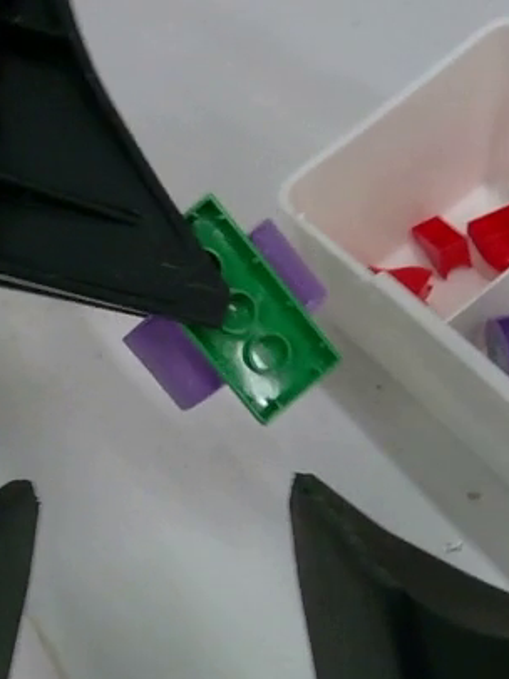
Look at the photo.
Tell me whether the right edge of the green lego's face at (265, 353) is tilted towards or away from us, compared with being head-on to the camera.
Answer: away from us
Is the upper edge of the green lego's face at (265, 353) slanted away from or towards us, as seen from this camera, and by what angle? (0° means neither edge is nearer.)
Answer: away from us by 2 deg
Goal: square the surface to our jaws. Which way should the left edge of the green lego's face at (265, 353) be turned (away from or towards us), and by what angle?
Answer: turn it away from us by 6 deg
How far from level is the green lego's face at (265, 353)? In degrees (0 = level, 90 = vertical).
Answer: 36 deg
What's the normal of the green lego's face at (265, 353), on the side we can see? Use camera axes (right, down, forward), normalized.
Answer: (0.20, -0.05, -0.98)
